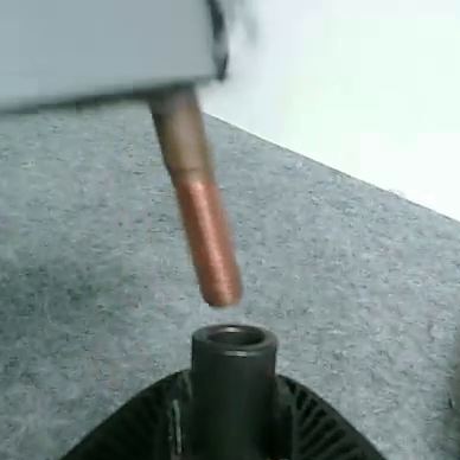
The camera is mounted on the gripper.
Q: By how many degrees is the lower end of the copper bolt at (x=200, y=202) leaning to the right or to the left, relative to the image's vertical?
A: 14° right.
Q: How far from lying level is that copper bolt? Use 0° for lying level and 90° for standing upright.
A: 56°.
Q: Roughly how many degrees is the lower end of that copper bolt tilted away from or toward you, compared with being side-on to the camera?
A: 1° away.
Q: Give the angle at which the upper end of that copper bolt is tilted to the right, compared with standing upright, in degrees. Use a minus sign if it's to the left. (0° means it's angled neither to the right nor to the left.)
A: -22
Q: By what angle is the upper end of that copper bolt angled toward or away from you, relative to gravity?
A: 28° away.
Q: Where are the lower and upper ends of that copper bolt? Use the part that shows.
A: (x=226, y=306) and (x=172, y=90)
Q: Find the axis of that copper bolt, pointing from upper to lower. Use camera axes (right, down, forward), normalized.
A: [0.24, 0.97, 0.07]
